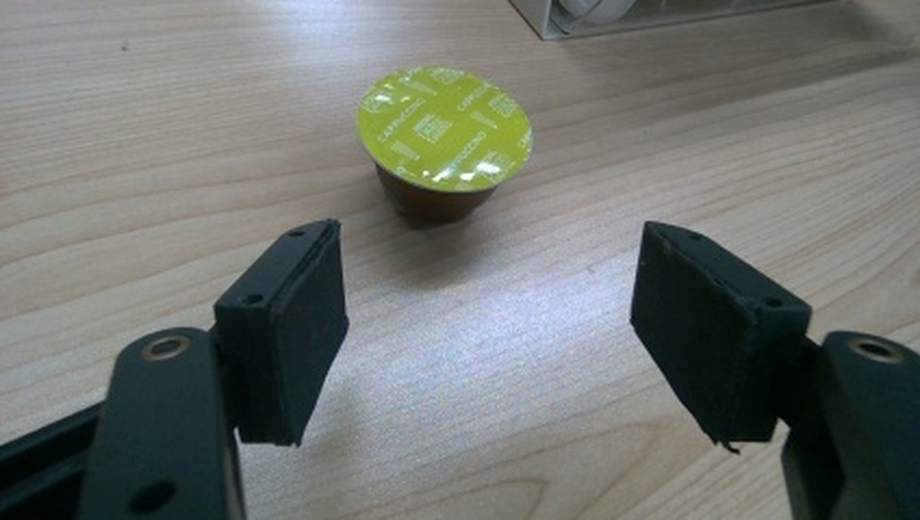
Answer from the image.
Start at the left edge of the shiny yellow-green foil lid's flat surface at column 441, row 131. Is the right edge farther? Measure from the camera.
yes
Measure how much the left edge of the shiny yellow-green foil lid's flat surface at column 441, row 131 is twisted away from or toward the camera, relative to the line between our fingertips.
toward the camera by 9 degrees
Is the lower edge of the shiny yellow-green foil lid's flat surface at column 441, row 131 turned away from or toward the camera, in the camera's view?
toward the camera
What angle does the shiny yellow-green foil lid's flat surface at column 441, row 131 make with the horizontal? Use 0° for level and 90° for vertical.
1 degree
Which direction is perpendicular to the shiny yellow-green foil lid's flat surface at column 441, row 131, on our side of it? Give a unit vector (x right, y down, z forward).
x=0.16, y=-0.52, z=-0.84
